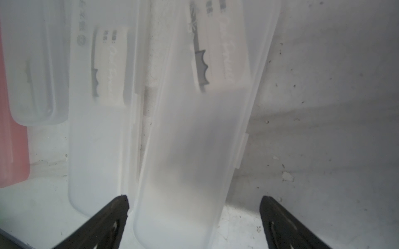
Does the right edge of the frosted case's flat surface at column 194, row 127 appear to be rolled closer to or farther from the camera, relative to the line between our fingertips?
Closer to the camera.

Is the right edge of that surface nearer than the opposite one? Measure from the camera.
Yes.

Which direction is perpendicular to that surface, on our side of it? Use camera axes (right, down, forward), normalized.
[-0.20, 0.08, -0.98]

